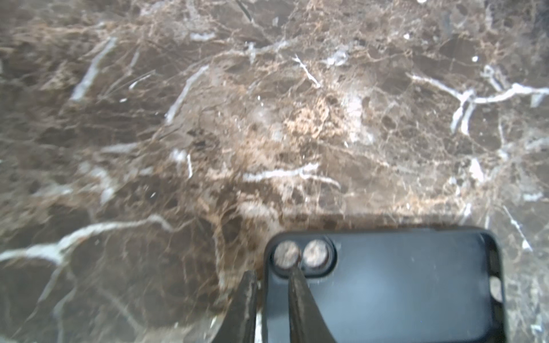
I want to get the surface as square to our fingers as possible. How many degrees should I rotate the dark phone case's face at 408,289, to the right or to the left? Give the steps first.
Normal (right, down, forward): (0.11, -0.08, -0.99)
Fingers: (-0.02, -0.45, 0.89)
Result: turn it left by 5 deg
